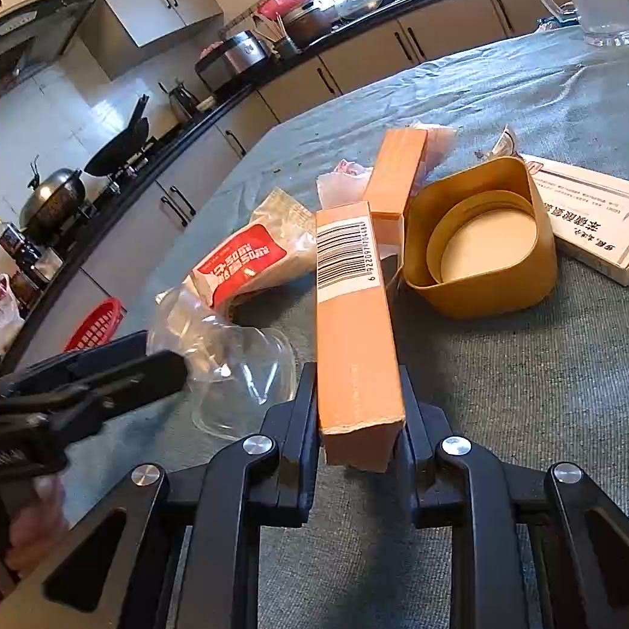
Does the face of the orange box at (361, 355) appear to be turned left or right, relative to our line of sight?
Left.
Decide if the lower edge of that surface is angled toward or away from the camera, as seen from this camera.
Toward.
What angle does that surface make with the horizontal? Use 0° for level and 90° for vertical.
16 degrees.
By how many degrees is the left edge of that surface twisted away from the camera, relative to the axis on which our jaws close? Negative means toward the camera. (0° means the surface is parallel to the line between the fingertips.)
12
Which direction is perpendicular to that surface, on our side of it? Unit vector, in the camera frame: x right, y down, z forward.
x=-0.27, y=-0.64, z=-0.72
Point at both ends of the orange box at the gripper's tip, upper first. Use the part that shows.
(345, 202) and (363, 473)
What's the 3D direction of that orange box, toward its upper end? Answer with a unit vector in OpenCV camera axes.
x=0.02, y=-0.76, z=0.65
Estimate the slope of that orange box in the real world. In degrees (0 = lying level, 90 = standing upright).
3 degrees.
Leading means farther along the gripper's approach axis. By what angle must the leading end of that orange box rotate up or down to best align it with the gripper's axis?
Turn it down by 29 degrees.
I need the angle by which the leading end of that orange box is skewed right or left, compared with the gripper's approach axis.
Left by 3 degrees.
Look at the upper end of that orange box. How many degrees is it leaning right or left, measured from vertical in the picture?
Left by 4 degrees.
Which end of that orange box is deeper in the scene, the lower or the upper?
Upper.
